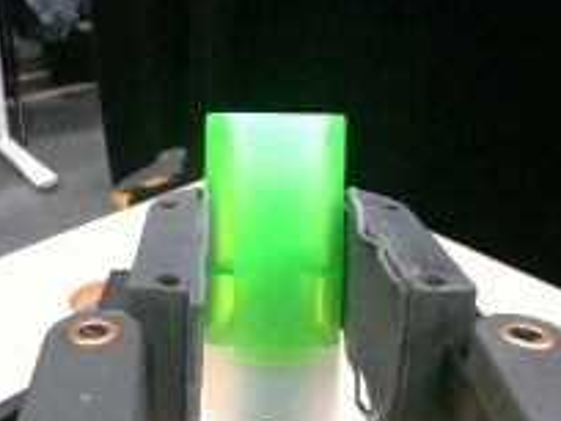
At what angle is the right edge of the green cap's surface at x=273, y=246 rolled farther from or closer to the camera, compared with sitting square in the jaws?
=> Closer by 1°
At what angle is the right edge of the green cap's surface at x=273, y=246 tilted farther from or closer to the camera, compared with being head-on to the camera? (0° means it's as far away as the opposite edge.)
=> Farther by 4°
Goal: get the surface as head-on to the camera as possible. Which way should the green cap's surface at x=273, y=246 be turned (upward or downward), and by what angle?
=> Turn it up by 8°
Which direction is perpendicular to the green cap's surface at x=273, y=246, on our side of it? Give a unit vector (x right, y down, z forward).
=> x=0.07, y=0.09, z=-0.99
